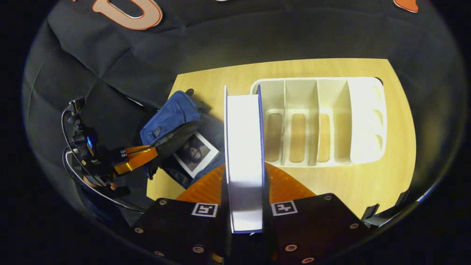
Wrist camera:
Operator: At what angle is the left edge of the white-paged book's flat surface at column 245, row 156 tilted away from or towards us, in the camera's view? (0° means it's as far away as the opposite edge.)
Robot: 3 degrees away
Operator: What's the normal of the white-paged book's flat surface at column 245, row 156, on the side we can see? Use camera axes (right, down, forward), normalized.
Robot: x=-0.12, y=-0.06, z=-0.99
